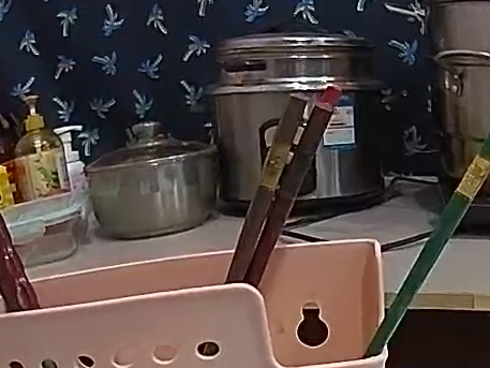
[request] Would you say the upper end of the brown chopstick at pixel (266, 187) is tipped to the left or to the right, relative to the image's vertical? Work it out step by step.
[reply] Ends: upper (301, 93); lower (233, 284)
Result: Right.
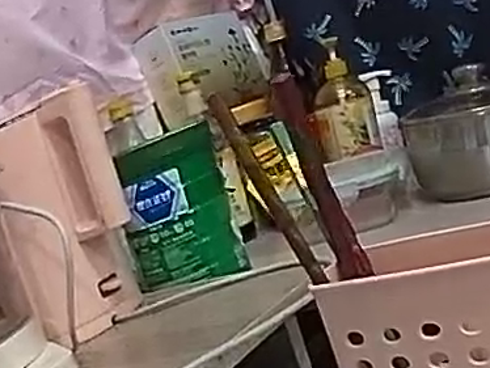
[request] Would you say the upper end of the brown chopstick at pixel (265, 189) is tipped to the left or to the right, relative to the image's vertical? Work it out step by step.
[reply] Ends: upper (210, 95); lower (322, 282)
Result: Left.
